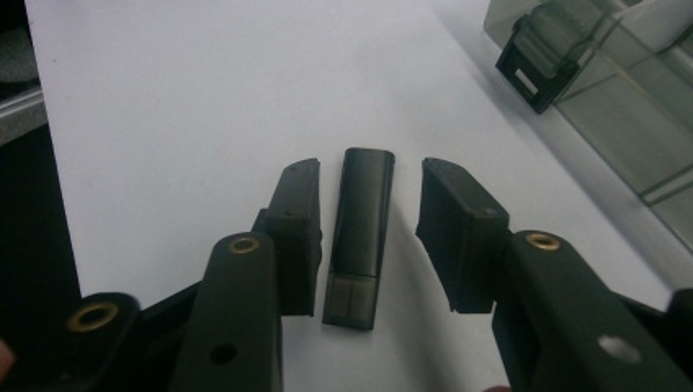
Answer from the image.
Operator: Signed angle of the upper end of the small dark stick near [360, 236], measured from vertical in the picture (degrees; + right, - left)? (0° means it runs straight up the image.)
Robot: 8
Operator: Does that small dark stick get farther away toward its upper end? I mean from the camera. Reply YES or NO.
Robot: YES
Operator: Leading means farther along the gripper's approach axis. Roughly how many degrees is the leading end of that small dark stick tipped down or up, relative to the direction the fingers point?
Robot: up by 53°
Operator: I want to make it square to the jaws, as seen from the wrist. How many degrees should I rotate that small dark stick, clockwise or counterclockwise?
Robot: turn it counterclockwise by 10°
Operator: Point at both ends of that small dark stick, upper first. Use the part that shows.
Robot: [371, 149] and [347, 327]
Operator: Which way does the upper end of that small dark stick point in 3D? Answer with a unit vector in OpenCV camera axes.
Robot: (0.14, -0.93, 0.34)
